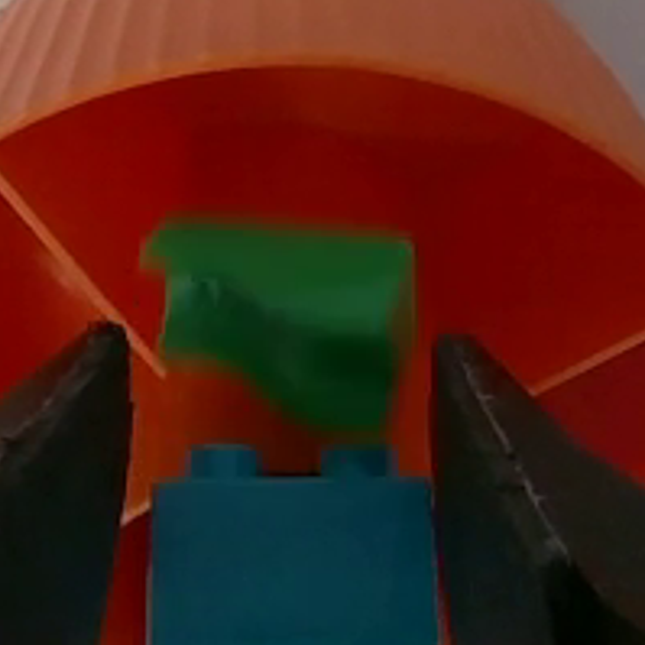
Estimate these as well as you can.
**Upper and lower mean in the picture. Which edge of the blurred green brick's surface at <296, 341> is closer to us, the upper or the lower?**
Upper

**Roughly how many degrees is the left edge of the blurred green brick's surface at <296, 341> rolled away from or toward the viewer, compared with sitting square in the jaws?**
Away by 8 degrees

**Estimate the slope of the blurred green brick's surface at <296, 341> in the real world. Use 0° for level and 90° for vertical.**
26 degrees

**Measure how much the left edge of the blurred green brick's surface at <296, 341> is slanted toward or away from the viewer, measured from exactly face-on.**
Away by 10 degrees

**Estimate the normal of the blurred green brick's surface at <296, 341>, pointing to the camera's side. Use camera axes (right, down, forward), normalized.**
x=-0.15, y=0.22, z=-0.96

